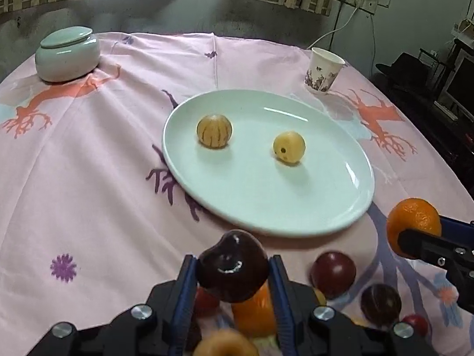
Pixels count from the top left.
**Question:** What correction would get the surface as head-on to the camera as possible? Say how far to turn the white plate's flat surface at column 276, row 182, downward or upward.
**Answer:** turn it 45° downward

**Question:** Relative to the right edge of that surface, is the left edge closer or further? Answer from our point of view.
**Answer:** closer

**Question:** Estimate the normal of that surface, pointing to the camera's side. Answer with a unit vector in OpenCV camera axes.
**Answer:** (0.18, -0.69, -0.70)

